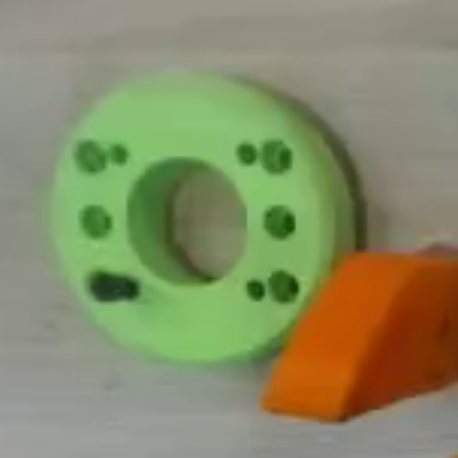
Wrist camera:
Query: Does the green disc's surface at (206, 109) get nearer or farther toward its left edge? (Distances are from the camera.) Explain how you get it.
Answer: Normal (right, down, forward): (-0.50, 0.00, -0.87)
Result: farther
